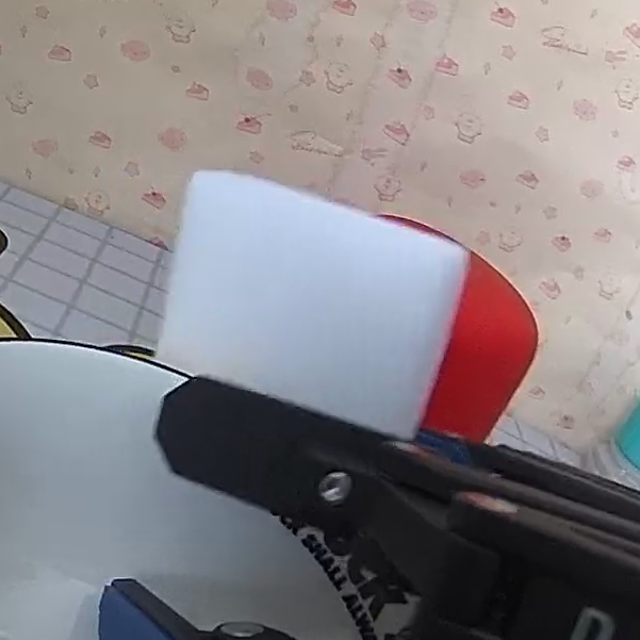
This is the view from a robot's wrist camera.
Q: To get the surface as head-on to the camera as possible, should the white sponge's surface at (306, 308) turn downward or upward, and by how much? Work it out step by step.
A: Normal (right, down, forward): x=-0.05, y=0.07, z=-1.00
Result: Turn it up by 3°
